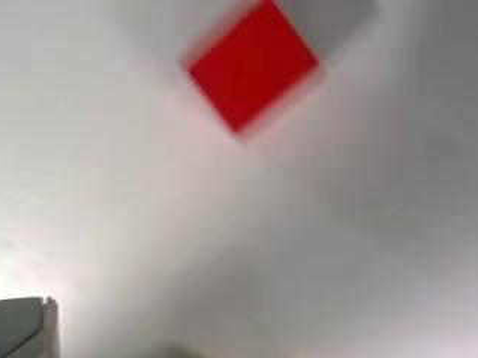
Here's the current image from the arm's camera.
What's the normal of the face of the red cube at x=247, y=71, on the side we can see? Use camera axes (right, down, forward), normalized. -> [0.02, -0.02, -1.00]
